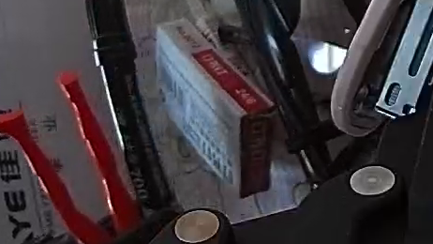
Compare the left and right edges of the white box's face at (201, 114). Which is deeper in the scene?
The left edge
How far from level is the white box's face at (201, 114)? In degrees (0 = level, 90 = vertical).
11 degrees
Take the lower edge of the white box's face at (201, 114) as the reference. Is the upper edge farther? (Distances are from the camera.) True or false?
False
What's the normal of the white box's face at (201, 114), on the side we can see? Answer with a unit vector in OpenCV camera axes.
x=-0.84, y=0.29, z=-0.47
